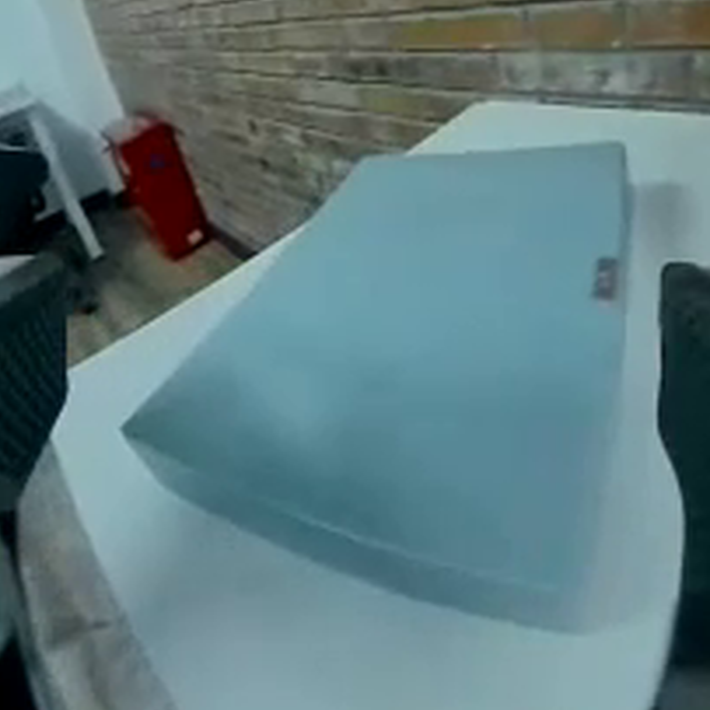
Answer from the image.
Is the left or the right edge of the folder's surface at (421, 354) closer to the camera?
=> the right edge
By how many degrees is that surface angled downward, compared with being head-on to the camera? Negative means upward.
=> -43
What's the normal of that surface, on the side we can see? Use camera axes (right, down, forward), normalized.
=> x=-0.29, y=-0.67, z=-0.68
